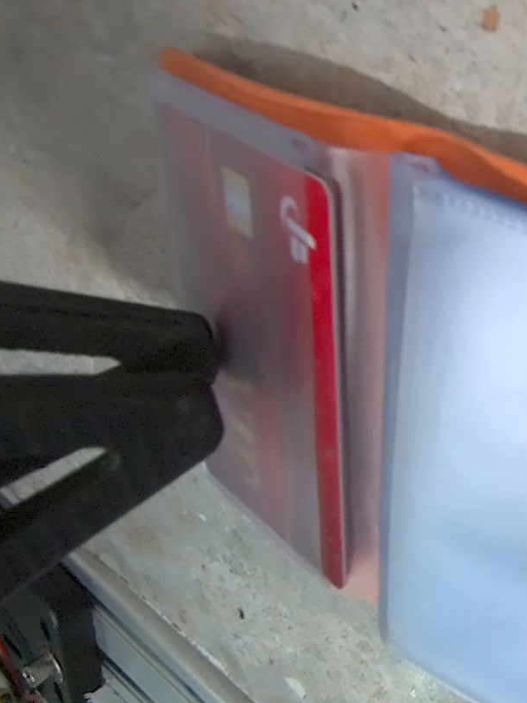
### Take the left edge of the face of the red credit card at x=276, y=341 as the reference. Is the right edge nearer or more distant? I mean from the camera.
Nearer

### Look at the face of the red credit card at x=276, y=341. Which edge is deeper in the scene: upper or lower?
Lower

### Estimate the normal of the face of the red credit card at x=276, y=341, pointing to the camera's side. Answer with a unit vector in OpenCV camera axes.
x=-0.87, y=0.30, z=-0.38

